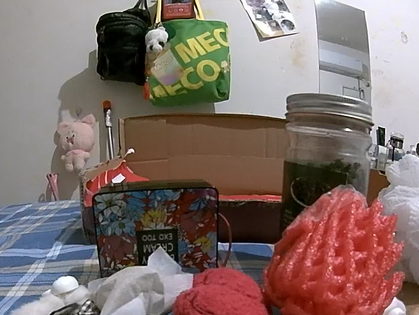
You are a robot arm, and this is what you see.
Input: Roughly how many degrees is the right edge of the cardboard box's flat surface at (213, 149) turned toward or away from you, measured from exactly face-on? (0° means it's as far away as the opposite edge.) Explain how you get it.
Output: Normal (right, down, forward): x=0.11, y=0.01, z=-0.99
Result: Away from me by 7°
